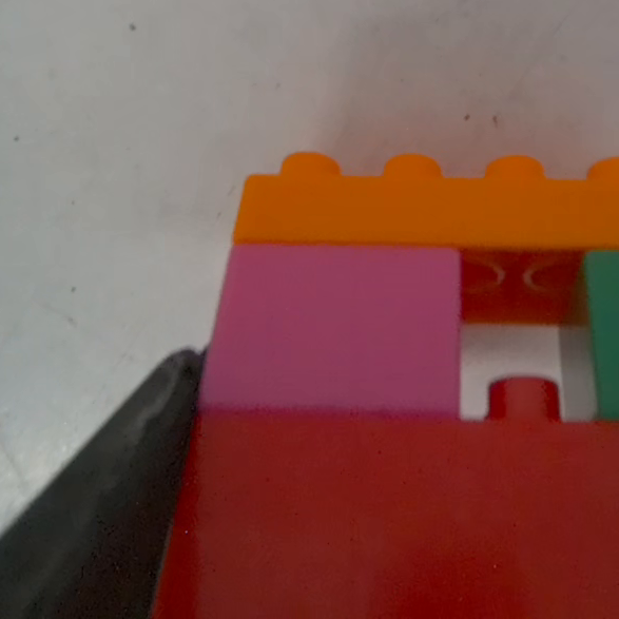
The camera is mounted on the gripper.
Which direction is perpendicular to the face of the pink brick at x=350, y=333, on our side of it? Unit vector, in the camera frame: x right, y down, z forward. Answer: x=-0.16, y=-0.30, z=-0.94
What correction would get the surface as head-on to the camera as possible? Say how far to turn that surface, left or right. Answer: Turn it right by 7 degrees
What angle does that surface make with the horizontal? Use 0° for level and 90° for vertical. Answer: 42 degrees
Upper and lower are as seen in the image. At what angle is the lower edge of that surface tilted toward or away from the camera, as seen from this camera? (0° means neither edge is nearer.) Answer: Toward by 16 degrees
